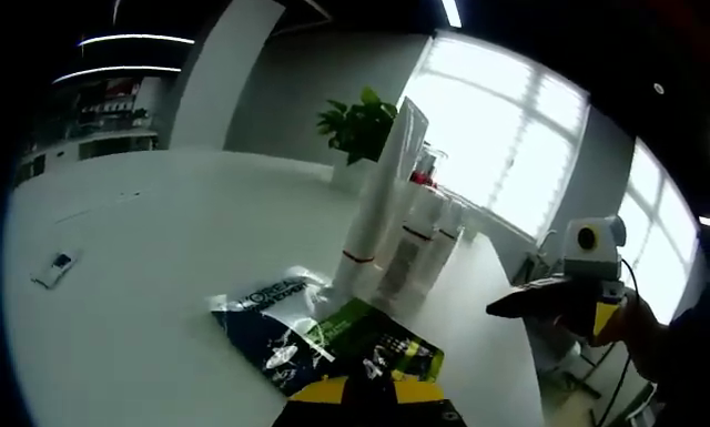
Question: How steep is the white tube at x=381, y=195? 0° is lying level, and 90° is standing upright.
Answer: 88°

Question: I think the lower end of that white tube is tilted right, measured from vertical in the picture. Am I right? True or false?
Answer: false

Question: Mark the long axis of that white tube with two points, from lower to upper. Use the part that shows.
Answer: x=343, y=290 and x=420, y=103

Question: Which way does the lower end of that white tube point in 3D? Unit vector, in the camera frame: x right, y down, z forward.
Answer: [-0.35, 0.92, 0.21]

